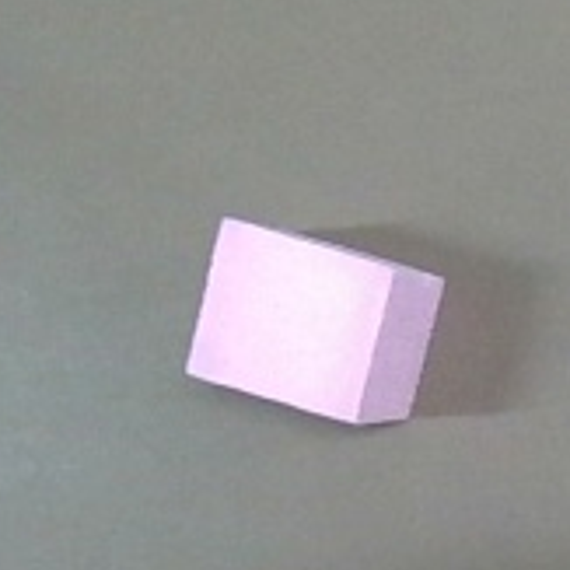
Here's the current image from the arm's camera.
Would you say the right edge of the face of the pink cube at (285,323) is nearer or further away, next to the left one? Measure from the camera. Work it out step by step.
Normal (right, down, forward): (-0.40, -0.05, -0.91)
Result: Nearer

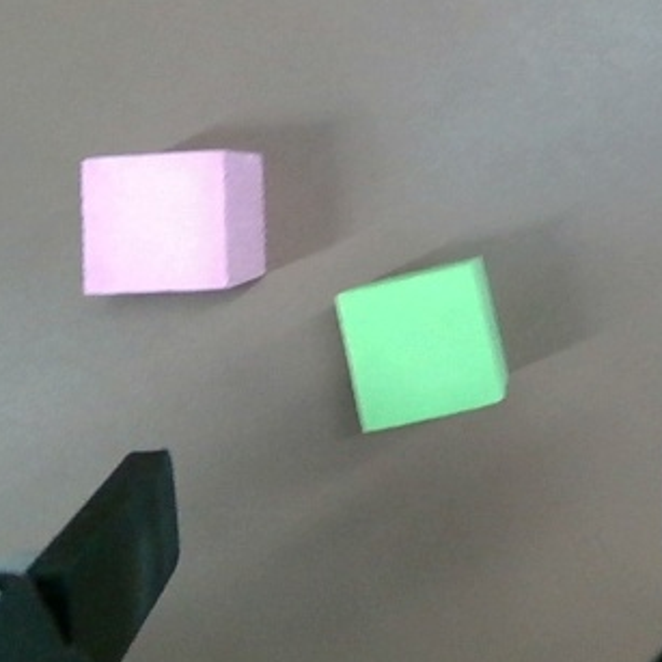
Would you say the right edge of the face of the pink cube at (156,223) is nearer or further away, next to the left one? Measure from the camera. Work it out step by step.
Normal (right, down, forward): (-0.20, 0.17, -0.96)
Result: Nearer

